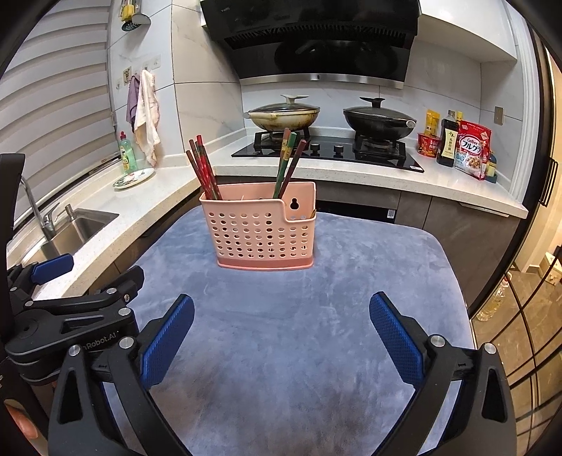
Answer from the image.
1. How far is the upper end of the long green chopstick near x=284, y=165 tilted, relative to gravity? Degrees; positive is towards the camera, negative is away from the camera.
5
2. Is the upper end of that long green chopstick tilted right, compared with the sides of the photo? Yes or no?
yes
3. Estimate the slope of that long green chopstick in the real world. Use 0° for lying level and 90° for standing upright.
72°
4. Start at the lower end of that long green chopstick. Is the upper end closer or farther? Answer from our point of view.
closer
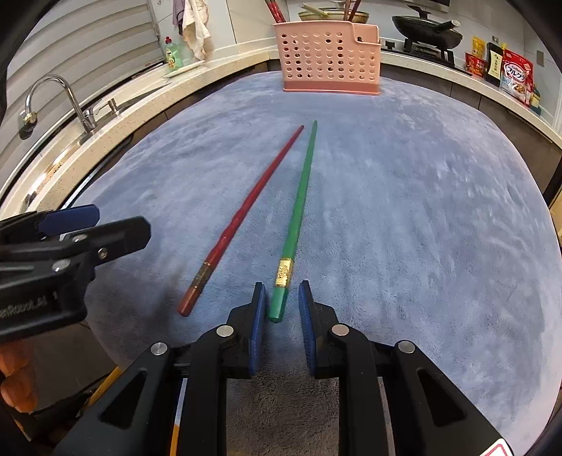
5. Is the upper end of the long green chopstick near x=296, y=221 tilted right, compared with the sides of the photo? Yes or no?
yes
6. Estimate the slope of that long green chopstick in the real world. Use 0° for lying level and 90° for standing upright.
1°
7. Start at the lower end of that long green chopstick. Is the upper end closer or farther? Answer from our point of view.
farther
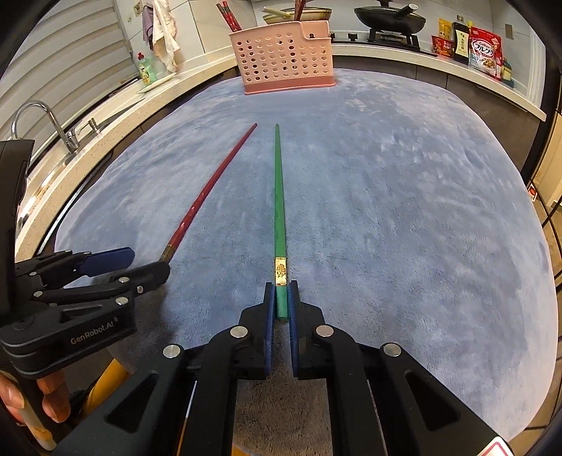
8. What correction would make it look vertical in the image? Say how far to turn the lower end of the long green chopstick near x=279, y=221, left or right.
turn it left by 2°
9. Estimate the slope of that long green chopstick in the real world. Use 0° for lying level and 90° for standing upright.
2°
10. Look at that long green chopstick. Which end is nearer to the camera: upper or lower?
the lower end
